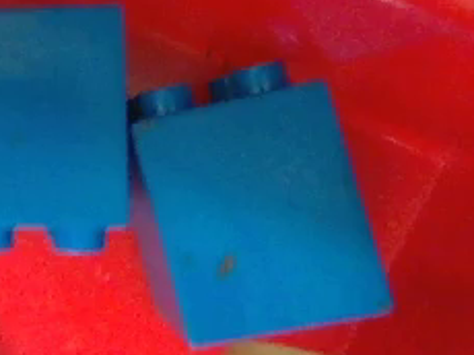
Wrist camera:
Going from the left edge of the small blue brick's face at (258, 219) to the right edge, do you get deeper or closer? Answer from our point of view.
deeper
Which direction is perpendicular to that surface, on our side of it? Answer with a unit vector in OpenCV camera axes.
[0.22, -0.02, -0.97]
